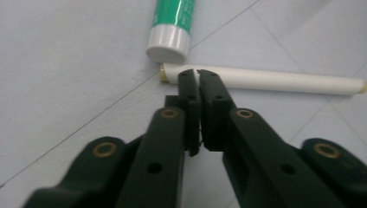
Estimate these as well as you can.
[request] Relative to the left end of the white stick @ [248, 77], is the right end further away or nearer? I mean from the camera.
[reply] further away
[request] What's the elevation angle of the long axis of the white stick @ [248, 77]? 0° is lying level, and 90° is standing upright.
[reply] 0°
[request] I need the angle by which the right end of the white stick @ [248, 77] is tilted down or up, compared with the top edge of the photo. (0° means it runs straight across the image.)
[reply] 8° down
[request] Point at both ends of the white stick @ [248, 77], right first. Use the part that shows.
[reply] [365, 93] and [161, 65]
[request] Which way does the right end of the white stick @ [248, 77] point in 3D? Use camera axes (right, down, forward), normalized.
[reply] (0.99, 0.11, 0.12)
